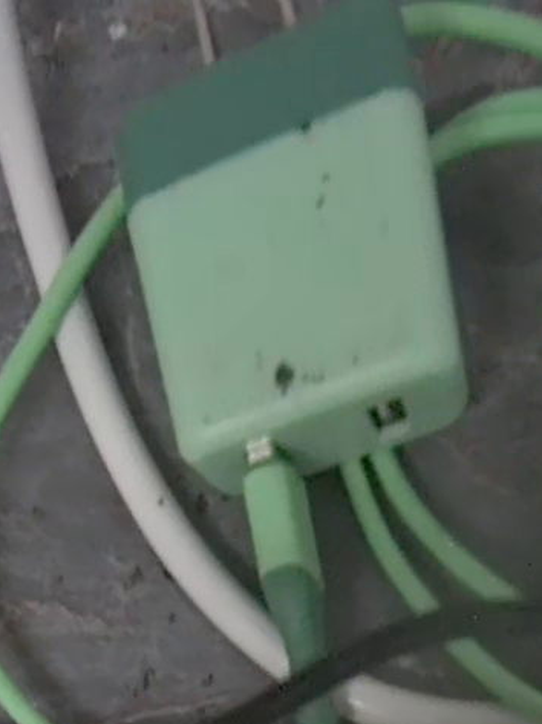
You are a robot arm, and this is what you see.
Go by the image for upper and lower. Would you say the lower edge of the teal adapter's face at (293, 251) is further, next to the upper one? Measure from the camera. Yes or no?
no

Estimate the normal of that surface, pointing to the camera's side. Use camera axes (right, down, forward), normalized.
(-0.23, -0.39, -0.89)

